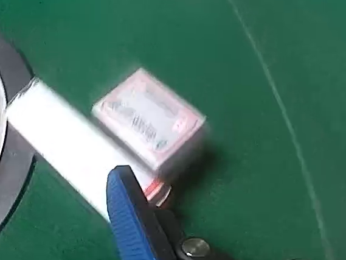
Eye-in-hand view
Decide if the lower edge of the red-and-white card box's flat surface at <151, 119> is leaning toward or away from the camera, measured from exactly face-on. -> Toward
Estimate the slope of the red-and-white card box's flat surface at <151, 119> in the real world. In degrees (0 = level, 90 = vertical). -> 1°
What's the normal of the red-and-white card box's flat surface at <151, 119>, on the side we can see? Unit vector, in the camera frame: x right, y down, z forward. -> (0.06, -0.49, -0.87)
